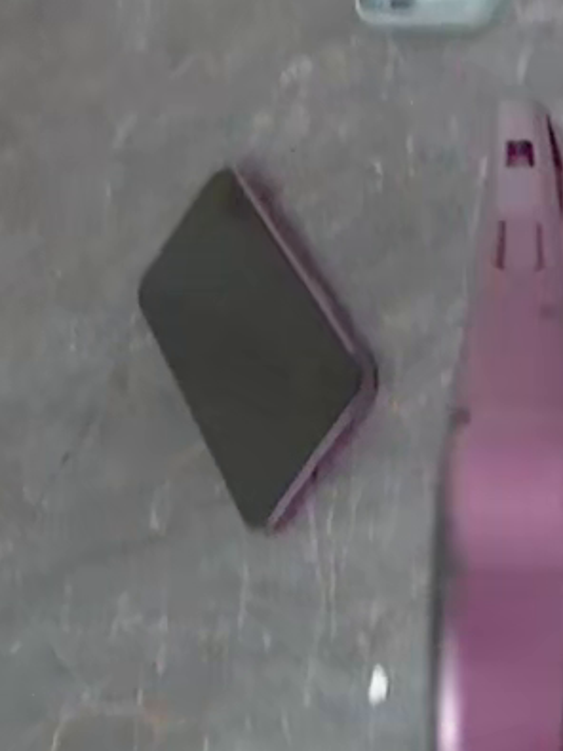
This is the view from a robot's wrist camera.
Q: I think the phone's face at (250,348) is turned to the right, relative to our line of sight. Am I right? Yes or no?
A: no
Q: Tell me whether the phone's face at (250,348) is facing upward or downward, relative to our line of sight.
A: up
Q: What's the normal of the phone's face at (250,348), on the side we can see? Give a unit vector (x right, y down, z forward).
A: (-0.74, -0.27, -0.62)
